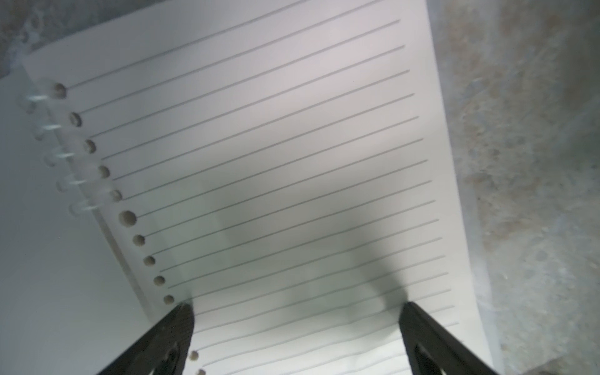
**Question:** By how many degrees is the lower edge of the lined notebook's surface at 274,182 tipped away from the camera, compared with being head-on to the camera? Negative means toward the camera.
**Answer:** 11

